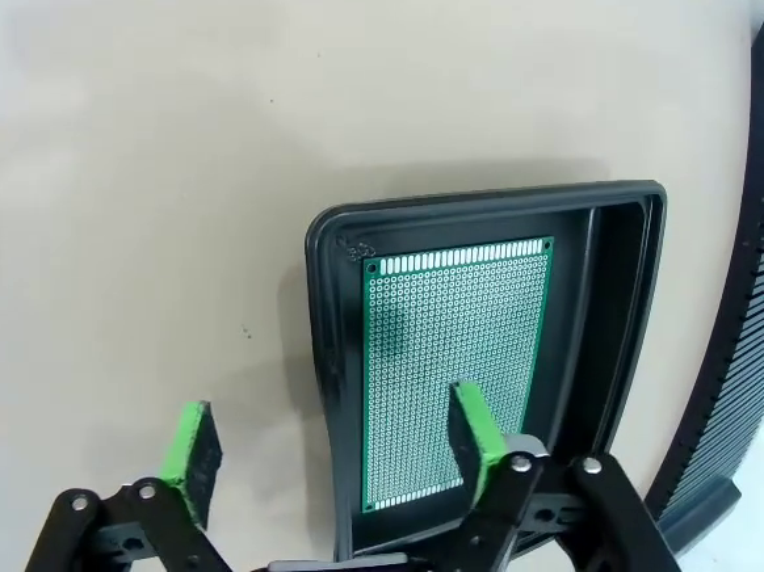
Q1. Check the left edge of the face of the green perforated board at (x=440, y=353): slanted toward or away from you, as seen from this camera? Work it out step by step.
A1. Normal (right, down, forward): [0.39, 0.36, -0.85]
Result: Toward

